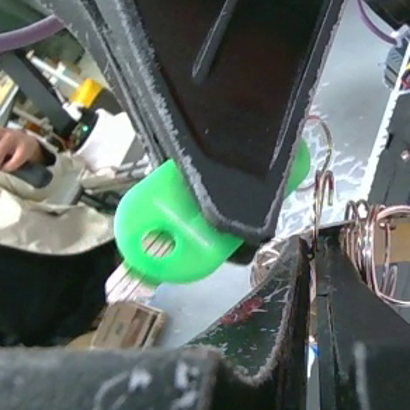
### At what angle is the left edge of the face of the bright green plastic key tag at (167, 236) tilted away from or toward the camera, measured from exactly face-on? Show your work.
Normal (right, down, forward): (0.18, -0.41, -0.89)
Result: 8 degrees toward

